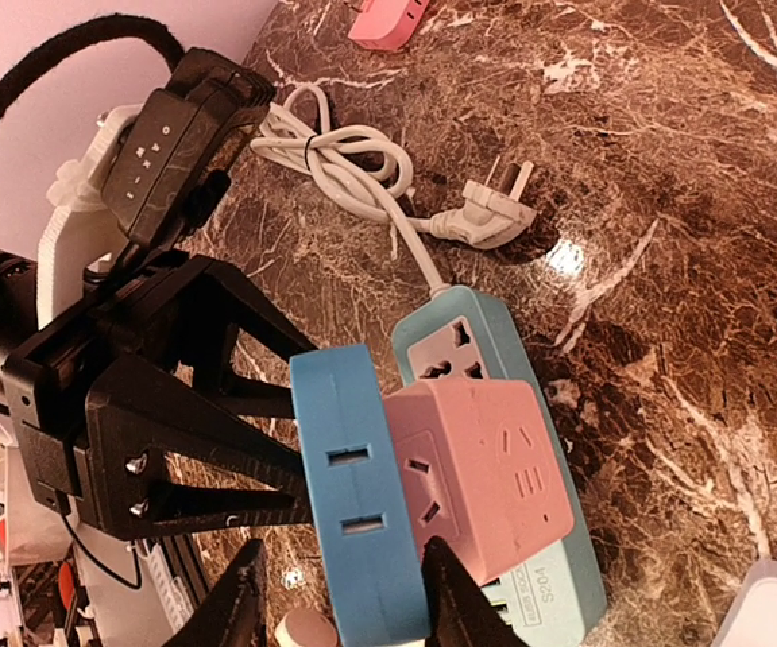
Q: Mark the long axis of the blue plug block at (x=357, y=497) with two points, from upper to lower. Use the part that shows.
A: (x=325, y=349) and (x=392, y=646)
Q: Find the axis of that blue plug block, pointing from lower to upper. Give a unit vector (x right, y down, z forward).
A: (-0.25, -0.86, 0.45)
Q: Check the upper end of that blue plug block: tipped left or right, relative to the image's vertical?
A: left
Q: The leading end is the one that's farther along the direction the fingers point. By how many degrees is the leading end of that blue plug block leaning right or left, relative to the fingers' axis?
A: 14 degrees left
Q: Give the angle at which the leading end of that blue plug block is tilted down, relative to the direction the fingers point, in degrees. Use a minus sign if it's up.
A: -36
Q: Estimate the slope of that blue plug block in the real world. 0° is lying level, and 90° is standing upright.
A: 3 degrees
